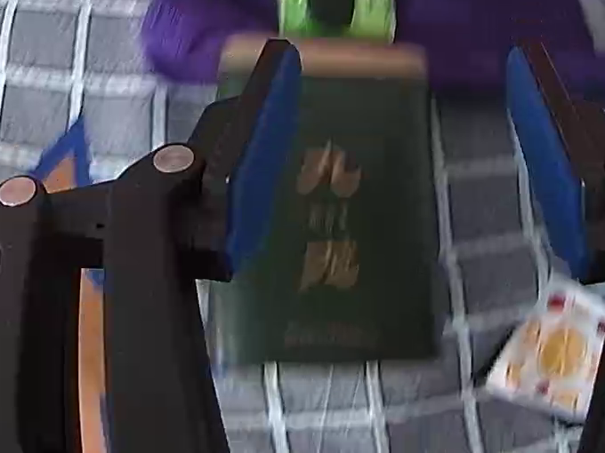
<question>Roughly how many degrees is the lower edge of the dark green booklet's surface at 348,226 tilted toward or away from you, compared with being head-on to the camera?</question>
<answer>toward by 3°</answer>
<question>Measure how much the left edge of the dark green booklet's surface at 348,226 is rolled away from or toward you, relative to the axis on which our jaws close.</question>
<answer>toward by 14°</answer>
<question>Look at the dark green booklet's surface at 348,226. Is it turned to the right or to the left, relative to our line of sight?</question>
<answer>right</answer>
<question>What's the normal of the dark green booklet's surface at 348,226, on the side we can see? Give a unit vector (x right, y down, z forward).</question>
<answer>x=0.08, y=-0.04, z=-1.00</answer>
